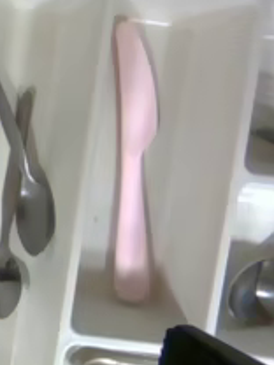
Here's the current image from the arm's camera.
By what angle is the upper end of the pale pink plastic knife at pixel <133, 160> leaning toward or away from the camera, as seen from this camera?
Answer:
toward by 4°
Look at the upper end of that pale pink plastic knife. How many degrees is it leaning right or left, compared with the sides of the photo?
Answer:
right by 1°
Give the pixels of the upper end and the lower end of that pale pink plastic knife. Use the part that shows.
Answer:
<136, 18> and <130, 302>
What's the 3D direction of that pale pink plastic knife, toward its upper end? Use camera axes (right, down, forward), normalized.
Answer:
(0.03, -0.99, -0.10)
